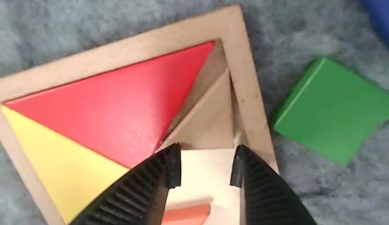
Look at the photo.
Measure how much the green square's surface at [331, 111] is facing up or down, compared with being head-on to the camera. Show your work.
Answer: Normal (right, down, forward): x=-0.16, y=0.38, z=-0.91
Result: 23° down.
